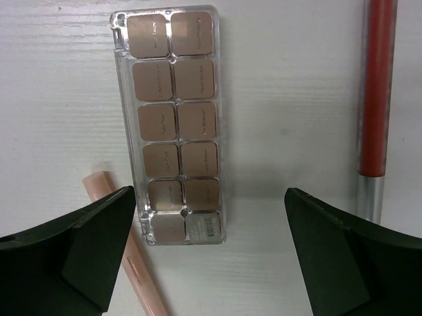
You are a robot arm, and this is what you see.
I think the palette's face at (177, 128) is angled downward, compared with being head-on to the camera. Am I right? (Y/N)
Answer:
Y
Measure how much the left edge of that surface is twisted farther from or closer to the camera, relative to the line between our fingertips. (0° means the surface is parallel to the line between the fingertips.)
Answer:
Farther from the camera by 3 deg.
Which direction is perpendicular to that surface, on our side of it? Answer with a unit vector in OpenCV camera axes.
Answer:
[-0.06, 0.31, -0.95]
